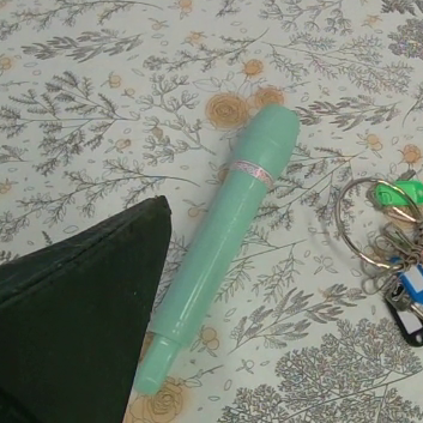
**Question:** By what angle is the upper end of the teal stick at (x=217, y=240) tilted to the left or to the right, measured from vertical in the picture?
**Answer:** 26° right.

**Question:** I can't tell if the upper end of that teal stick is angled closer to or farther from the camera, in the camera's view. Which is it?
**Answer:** Farther.

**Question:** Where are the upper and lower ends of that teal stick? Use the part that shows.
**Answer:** (x=283, y=107) and (x=142, y=393)

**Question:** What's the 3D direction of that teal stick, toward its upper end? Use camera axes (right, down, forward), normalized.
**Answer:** x=0.43, y=-0.87, z=0.24

